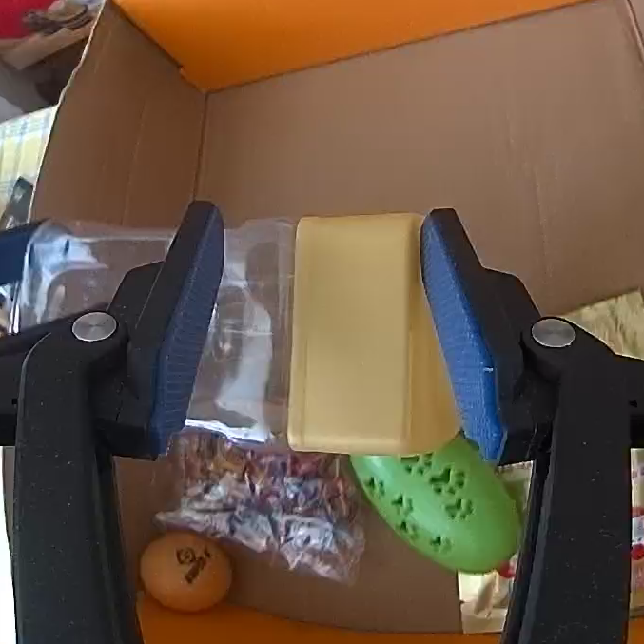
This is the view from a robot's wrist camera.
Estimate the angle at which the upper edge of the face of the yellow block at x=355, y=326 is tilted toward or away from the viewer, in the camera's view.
7 degrees away
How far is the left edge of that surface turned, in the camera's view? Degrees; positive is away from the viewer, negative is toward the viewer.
20
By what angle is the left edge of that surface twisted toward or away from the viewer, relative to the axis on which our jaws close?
24 degrees away
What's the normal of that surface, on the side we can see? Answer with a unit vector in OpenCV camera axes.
(-0.39, -0.12, -0.91)
